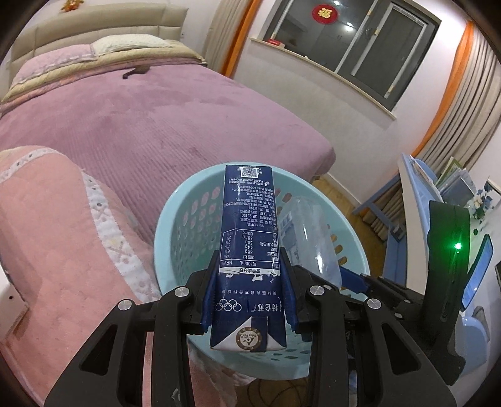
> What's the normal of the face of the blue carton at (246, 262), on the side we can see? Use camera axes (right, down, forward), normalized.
(0.11, -0.57, -0.81)
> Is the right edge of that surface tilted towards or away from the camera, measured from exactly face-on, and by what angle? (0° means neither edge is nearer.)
Away by 5°
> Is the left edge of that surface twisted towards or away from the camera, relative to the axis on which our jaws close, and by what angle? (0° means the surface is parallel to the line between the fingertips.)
Towards by 5°
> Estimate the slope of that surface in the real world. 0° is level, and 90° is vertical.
15°
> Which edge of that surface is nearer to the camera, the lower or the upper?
Lower
